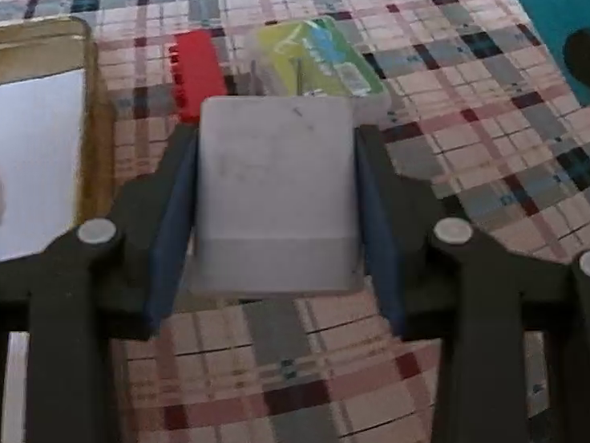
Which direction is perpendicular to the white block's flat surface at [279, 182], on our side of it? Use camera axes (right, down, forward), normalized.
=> (0.07, -0.19, -0.98)
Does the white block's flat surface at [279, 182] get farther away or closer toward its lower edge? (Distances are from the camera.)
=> closer
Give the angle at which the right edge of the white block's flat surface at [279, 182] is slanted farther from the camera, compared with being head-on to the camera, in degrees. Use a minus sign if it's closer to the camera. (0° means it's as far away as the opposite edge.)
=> 3
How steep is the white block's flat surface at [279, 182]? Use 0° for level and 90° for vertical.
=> 20°
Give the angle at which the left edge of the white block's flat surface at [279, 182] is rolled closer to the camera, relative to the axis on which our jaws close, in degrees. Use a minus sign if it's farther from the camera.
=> 1
